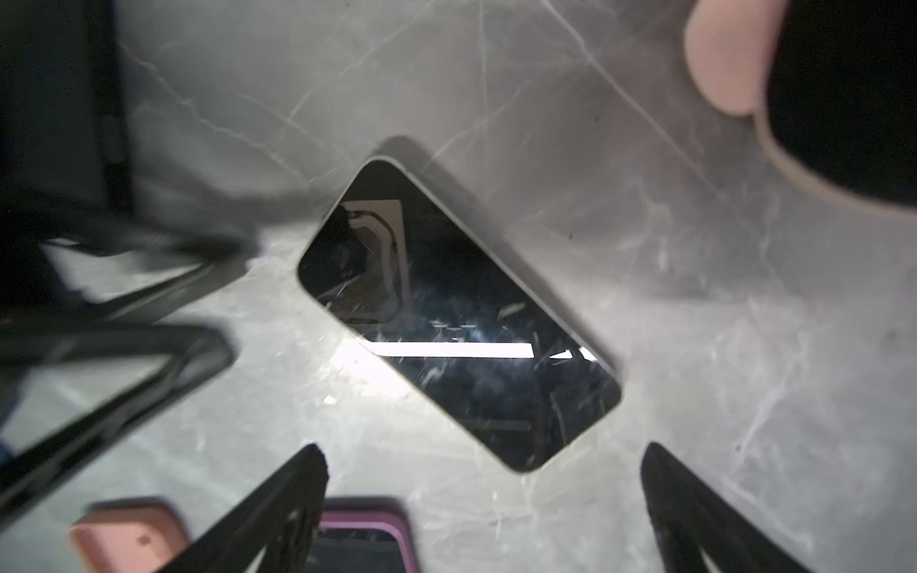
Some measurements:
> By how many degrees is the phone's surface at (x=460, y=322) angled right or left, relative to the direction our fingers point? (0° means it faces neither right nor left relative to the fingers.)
Left by 6 degrees
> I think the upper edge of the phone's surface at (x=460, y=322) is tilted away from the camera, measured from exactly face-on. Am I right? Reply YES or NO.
NO
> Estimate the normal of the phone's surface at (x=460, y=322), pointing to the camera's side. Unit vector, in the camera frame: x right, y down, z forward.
[-0.15, 0.30, -0.94]
